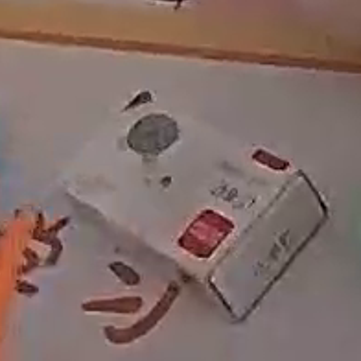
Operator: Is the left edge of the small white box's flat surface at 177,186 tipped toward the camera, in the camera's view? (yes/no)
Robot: No
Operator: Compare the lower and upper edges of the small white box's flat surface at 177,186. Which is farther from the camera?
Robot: The upper edge
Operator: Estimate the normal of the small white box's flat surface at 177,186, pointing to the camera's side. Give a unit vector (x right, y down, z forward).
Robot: [-0.44, -0.61, -0.66]
